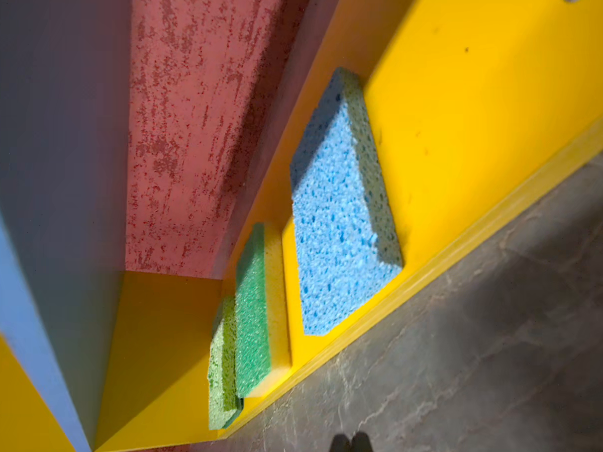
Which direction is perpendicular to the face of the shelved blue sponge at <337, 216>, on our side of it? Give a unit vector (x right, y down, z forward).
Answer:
x=-0.92, y=-0.15, z=-0.37
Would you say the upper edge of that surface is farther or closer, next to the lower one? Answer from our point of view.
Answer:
Farther
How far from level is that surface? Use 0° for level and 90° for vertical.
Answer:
1°
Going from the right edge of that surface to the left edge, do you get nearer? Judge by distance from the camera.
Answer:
Nope
